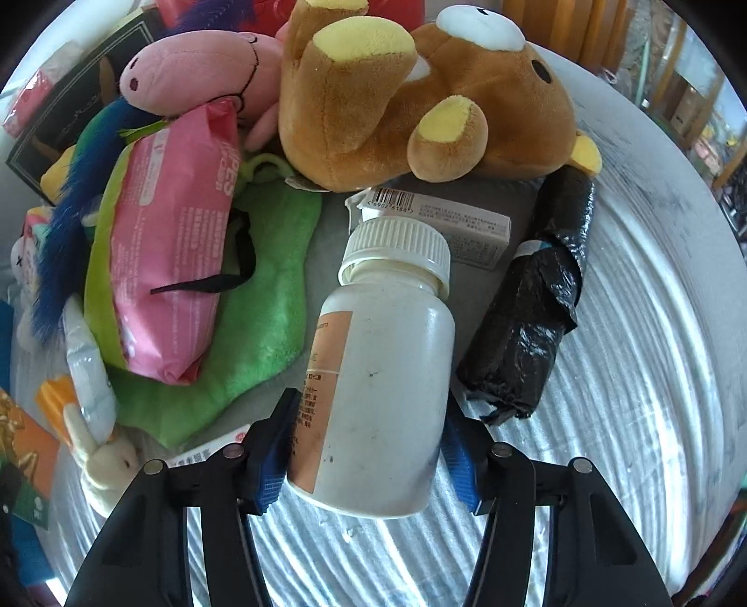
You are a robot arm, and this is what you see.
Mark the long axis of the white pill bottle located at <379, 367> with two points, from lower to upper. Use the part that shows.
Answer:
<354, 515> and <400, 217>
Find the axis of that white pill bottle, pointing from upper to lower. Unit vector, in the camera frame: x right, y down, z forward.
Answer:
x=-0.15, y=0.91, z=-0.38
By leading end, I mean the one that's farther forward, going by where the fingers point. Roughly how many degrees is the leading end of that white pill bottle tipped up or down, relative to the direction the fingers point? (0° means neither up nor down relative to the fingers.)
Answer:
56 degrees up
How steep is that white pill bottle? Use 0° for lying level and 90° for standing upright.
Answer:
3 degrees
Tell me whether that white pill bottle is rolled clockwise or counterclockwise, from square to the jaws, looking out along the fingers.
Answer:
clockwise
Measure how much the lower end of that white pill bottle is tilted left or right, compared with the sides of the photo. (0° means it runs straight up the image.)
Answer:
9 degrees left
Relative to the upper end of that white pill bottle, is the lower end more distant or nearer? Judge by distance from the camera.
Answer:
nearer
